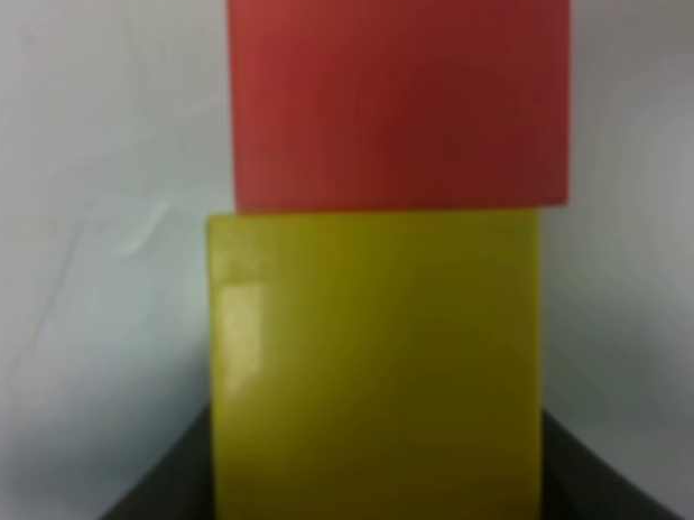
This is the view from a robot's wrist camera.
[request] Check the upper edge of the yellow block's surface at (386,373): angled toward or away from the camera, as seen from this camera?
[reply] toward
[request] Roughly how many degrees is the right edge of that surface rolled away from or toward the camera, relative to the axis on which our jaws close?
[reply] 3° toward
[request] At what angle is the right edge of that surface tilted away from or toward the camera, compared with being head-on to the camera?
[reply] 3° away
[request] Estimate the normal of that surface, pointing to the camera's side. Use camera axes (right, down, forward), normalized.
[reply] x=0.00, y=0.12, z=-0.99
